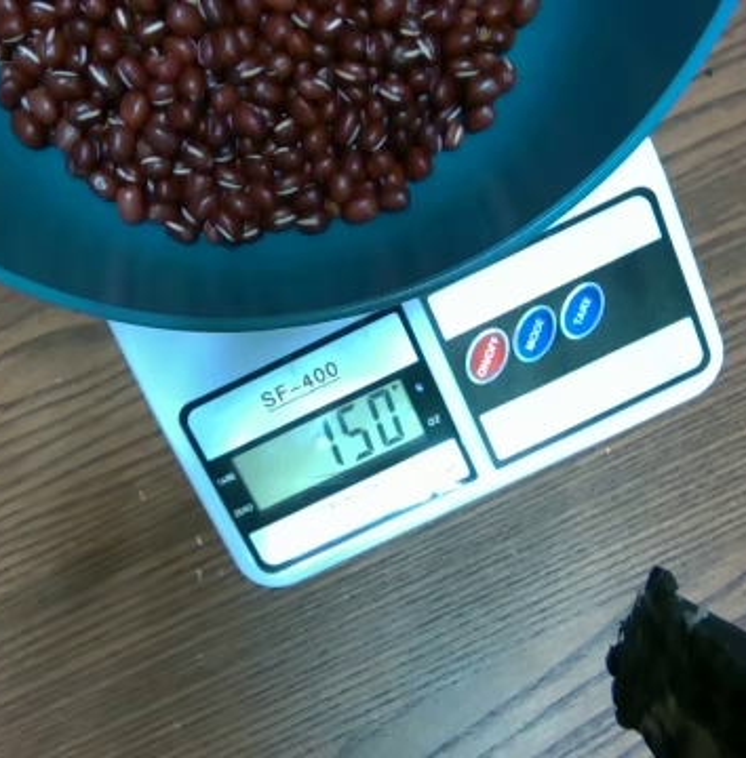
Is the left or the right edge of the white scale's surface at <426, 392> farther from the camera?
Right
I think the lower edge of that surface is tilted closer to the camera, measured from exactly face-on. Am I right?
No
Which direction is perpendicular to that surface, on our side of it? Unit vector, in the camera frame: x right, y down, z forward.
[0.13, 0.19, -0.97]
